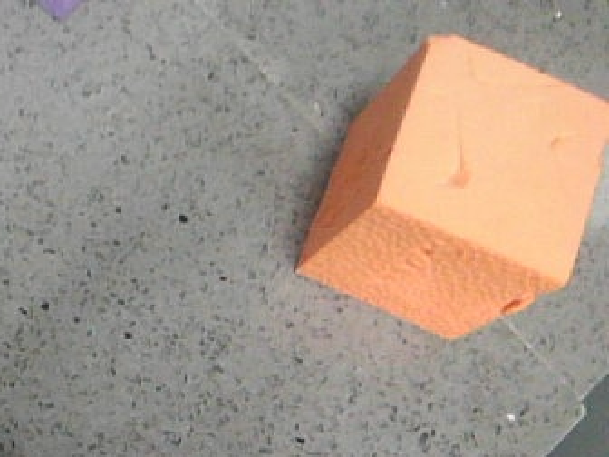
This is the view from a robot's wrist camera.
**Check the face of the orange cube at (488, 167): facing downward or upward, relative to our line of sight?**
Up

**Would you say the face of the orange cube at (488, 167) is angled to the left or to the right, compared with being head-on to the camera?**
Right

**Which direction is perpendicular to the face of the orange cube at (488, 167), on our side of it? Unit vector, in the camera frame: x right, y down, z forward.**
[0.36, -0.39, -0.85]

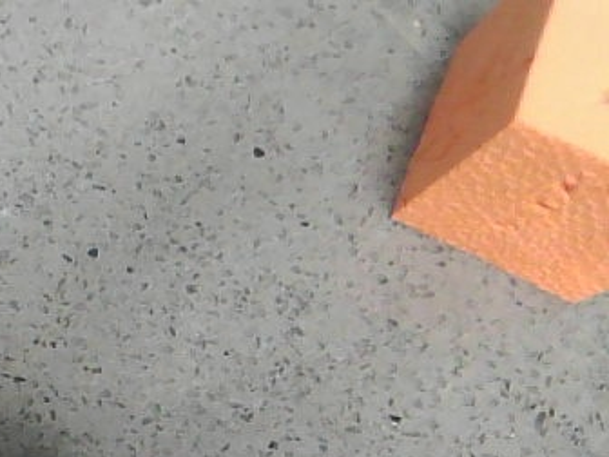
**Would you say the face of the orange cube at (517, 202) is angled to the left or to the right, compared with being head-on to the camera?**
Left

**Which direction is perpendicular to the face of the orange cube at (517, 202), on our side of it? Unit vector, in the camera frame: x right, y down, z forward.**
[-0.33, 0.83, -0.46]

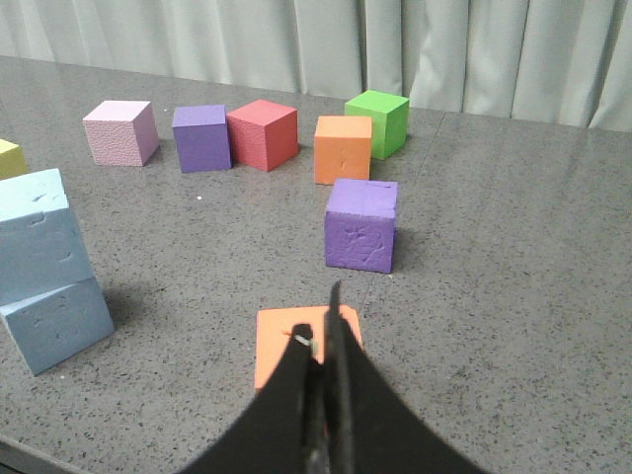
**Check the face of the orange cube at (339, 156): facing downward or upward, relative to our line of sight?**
Down

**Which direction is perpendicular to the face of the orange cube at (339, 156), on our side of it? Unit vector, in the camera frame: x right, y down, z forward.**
[-0.11, 0.60, -0.80]

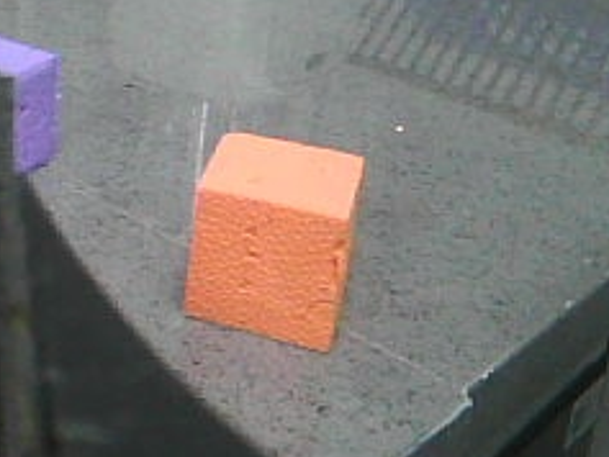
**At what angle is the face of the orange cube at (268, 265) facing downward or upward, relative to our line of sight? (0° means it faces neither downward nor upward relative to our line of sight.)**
29° down

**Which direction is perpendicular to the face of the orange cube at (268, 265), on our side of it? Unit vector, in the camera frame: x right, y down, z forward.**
[-0.16, 0.45, -0.88]

